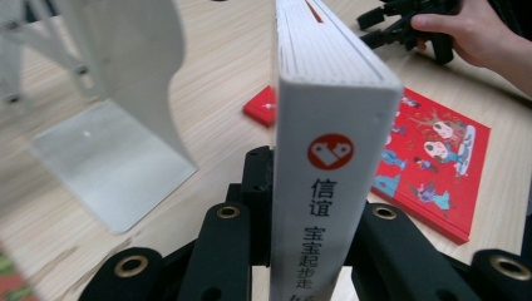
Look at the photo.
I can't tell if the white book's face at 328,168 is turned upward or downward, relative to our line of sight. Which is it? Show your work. Normal (right, down, forward): (-0.06, 0.58, -0.81)
Result: down
